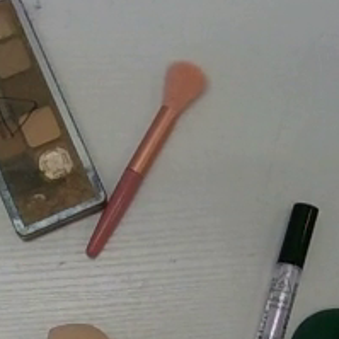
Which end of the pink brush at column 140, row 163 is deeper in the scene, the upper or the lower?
the upper end
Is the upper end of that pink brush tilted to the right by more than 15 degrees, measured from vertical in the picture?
yes
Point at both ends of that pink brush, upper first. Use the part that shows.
column 195, row 64 and column 90, row 256
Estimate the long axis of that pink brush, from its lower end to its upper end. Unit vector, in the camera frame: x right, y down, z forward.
[0.46, -0.84, 0.28]
